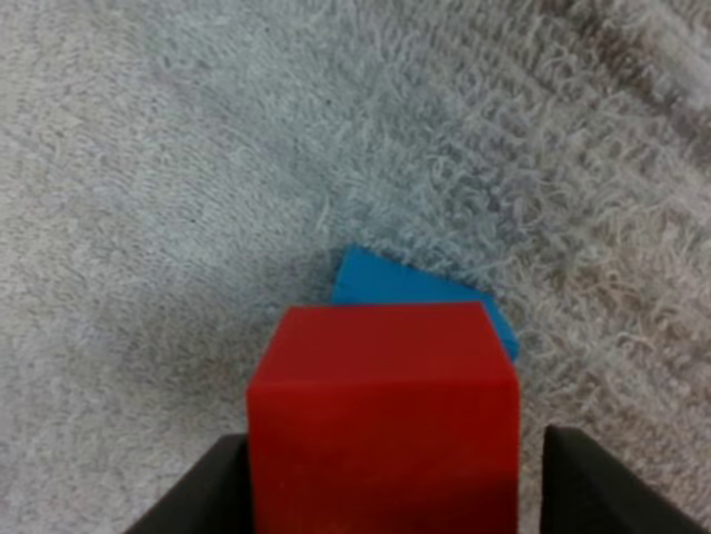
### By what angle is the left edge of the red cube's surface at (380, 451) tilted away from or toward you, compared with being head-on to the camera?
0 degrees

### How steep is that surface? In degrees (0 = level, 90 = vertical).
11 degrees

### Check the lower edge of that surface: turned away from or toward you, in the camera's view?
Away

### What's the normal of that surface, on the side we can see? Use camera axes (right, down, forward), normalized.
[-0.04, 0.12, -0.99]

